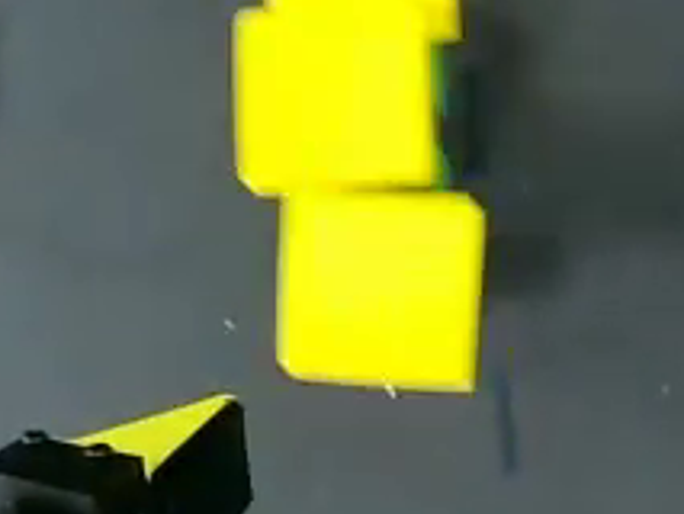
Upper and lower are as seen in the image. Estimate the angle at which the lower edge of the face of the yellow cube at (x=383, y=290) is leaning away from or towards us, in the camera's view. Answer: Away from us by 8°.
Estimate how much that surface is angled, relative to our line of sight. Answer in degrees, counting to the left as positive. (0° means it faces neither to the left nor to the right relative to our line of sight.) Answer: 7
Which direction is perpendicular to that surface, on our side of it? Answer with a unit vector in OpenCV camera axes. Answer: (-0.19, 0.09, -0.98)
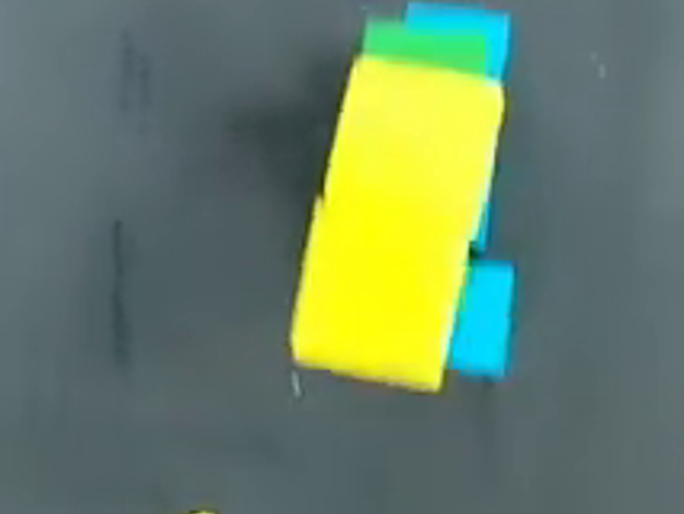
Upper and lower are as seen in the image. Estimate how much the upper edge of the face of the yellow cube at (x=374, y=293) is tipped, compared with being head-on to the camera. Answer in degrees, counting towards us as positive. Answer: 5
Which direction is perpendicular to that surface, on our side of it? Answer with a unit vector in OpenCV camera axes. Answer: (-0.15, 0.04, -0.99)
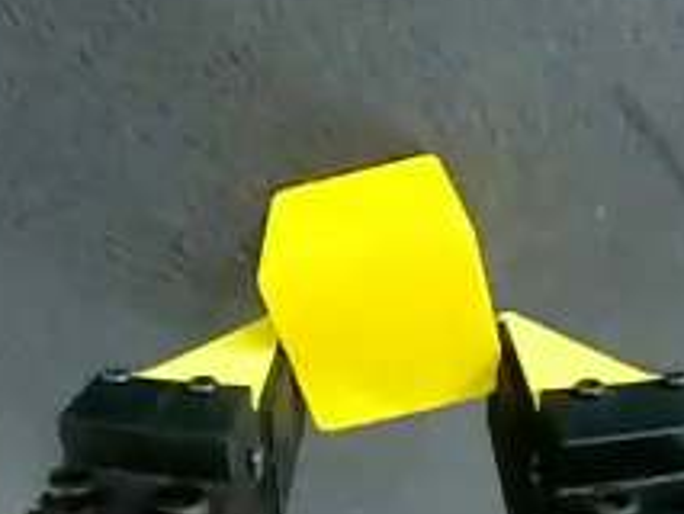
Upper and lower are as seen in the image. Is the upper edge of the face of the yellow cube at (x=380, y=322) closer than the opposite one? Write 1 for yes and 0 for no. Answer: 1
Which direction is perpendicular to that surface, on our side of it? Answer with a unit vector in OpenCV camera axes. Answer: (0.06, 0.42, -0.90)
